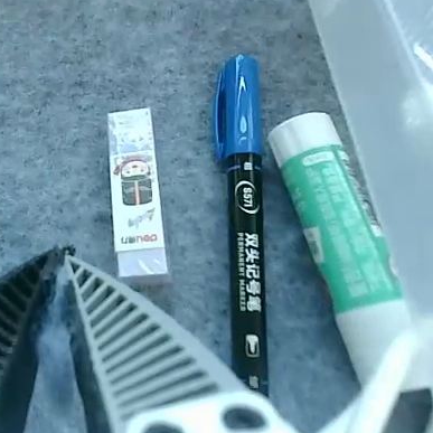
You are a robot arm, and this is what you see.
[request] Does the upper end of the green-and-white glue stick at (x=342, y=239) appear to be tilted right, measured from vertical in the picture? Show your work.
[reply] Ends: upper (x=292, y=118); lower (x=398, y=376)
Result: nope
